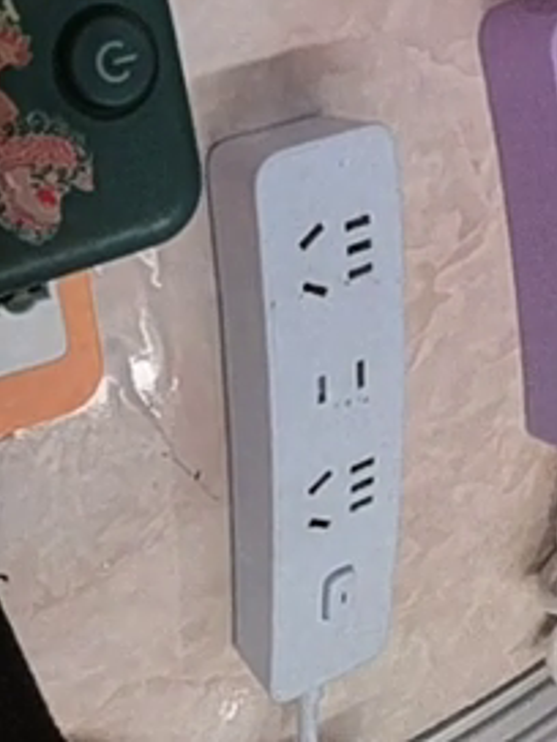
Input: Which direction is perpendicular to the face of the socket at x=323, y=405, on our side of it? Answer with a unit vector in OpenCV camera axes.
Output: [0.54, 0.36, -0.76]
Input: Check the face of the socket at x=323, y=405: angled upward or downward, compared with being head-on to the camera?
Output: down
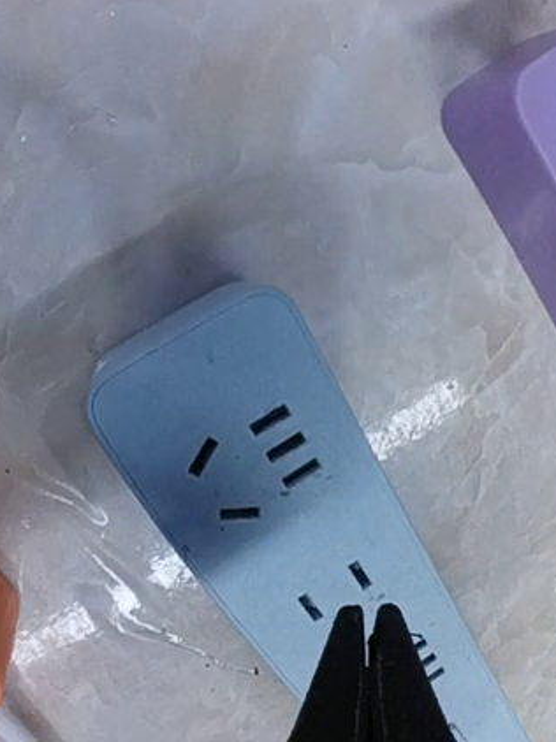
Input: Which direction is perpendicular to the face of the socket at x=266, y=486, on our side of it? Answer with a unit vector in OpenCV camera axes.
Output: [0.27, 0.20, -0.94]
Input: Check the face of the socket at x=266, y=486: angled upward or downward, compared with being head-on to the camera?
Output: down
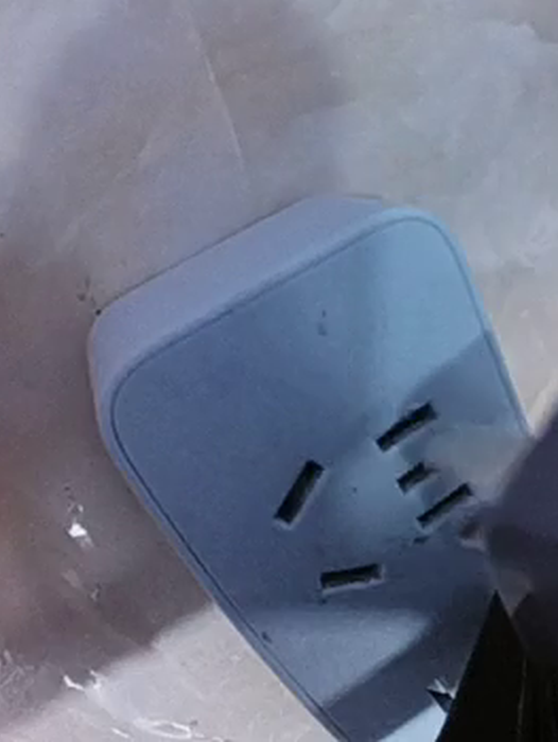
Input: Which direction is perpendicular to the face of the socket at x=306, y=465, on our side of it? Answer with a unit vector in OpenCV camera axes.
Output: [0.31, 0.29, -0.90]
